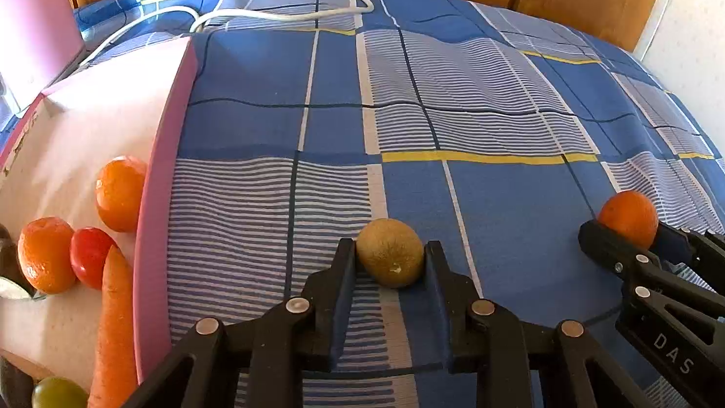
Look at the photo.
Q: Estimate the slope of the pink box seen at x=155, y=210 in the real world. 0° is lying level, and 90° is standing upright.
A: 3 deg
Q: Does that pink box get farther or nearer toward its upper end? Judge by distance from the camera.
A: Farther
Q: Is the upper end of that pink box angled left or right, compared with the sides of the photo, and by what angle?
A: 5 deg right
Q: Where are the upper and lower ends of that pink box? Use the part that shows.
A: x=195, y=43 and x=163, y=381
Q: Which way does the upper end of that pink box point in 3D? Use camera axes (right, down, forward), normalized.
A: [-0.30, -0.82, 0.50]
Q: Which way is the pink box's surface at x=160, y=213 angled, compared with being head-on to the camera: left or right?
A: Right
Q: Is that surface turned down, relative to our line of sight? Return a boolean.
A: False
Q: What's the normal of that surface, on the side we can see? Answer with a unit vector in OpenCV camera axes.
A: [0.94, -0.16, 0.30]
